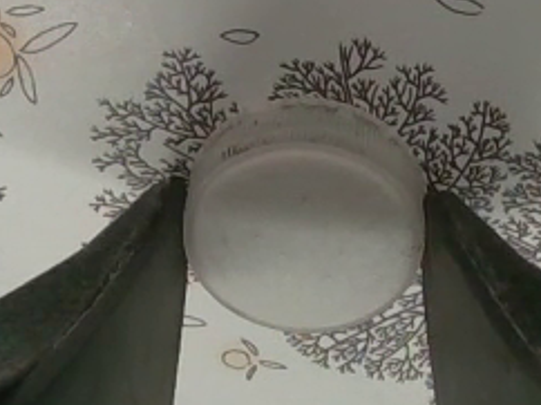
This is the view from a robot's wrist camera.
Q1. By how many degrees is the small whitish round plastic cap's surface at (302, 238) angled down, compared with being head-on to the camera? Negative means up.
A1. 38

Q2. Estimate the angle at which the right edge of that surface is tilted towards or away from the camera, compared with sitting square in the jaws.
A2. towards by 1°

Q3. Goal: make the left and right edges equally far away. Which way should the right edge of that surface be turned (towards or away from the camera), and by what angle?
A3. turn it away from the camera by 2°

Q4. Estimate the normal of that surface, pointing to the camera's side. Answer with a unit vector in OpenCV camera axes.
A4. [-0.06, 0.59, -0.81]

